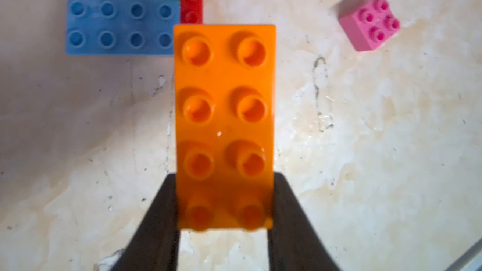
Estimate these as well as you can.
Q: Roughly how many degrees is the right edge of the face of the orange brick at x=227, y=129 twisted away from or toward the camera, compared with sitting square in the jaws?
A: 1° toward the camera
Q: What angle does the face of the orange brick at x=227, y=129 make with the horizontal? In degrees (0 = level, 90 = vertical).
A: 15°
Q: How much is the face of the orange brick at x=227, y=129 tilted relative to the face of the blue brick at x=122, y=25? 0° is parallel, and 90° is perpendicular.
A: 13°
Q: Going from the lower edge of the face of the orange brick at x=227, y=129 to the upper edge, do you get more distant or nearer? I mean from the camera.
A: nearer
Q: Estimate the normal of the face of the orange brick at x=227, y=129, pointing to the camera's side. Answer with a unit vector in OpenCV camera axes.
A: x=0.05, y=0.41, z=-0.91
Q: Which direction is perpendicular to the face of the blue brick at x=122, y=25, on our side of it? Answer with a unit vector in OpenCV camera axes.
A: x=0.22, y=0.26, z=-0.94
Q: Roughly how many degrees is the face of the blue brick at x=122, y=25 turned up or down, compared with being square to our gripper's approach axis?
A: 29° up
